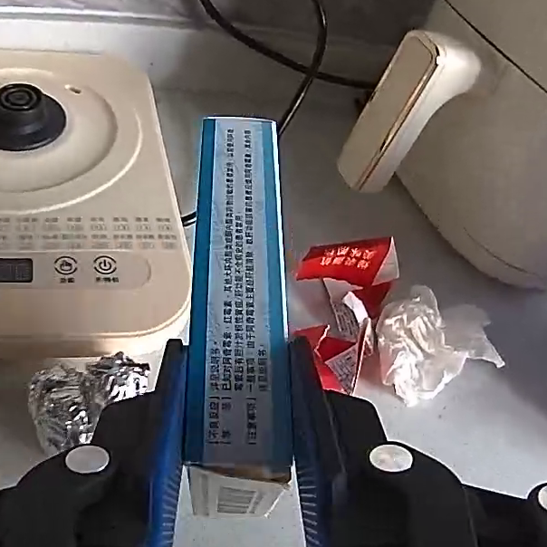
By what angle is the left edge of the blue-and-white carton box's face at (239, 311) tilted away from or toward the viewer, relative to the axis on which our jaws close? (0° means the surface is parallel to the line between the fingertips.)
2° away from the viewer.

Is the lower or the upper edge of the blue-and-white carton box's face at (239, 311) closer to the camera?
The lower edge.

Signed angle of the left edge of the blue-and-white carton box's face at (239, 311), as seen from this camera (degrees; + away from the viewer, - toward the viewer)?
0

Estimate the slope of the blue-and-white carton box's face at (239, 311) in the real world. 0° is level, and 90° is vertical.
17°.

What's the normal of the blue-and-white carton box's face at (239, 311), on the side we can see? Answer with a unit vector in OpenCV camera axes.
[0.04, -0.57, -0.82]

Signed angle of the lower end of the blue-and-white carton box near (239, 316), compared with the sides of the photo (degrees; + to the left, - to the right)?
-1

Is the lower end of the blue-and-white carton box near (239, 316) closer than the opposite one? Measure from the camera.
Yes.

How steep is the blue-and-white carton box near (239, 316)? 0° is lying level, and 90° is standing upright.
5°.

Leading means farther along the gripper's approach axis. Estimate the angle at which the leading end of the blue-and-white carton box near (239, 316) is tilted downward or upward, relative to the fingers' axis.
34° upward.

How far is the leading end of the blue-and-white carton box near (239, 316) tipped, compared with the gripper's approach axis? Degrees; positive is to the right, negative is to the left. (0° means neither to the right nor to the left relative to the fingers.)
0

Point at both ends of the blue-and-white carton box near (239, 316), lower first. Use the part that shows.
(241, 515) and (236, 116)

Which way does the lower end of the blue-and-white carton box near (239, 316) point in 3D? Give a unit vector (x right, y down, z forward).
[0.05, 0.82, -0.57]

